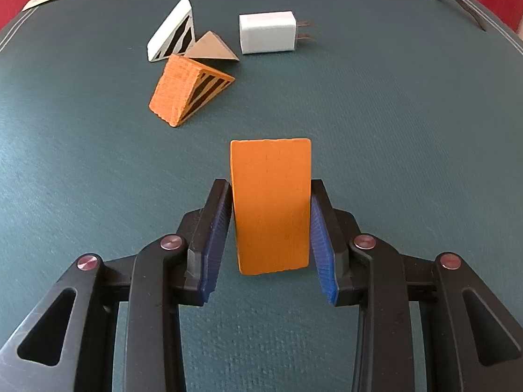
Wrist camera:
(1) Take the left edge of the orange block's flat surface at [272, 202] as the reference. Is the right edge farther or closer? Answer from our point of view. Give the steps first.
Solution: Normal (right, down, forward): x=0.12, y=0.38, z=-0.92
Result: farther
